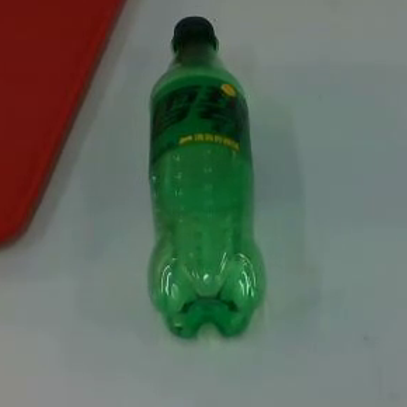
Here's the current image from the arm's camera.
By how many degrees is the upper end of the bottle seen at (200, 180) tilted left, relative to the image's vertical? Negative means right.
2
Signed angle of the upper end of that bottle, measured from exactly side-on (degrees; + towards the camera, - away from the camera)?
-39
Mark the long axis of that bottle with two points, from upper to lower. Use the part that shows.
(195, 17) and (205, 337)
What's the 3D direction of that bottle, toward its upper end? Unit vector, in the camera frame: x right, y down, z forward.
(-0.03, -0.81, 0.59)
